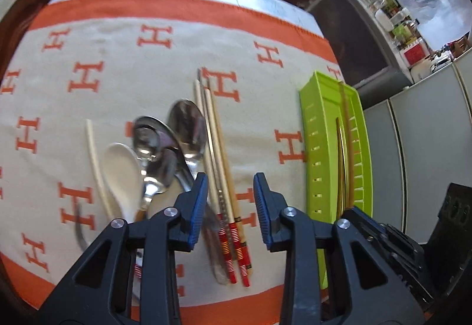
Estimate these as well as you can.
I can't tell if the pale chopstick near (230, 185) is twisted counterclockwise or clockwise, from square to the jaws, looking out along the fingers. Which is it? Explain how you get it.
Ends: upper (212, 93); lower (251, 275)
Axis, lower to upper (right, down, forward): x=-0.21, y=-0.98, z=0.05
Fingers: x=-0.04, y=-0.44, z=0.90
Result: counterclockwise
